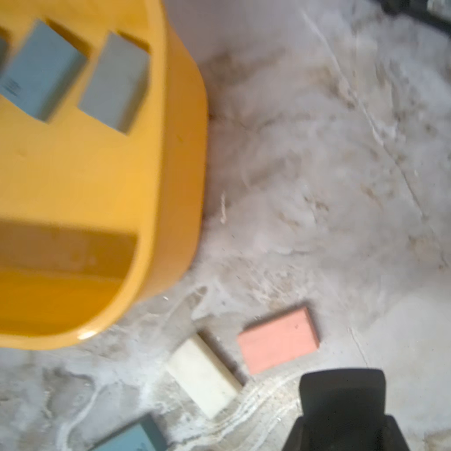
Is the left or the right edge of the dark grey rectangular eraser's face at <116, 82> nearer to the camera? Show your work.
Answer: Normal (right, down, forward): x=-0.36, y=-0.01, z=-0.93
Result: Right.
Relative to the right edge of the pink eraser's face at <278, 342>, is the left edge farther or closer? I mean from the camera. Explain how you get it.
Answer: Normal (right, down, forward): x=-0.38, y=-0.02, z=-0.92
Result: Farther.
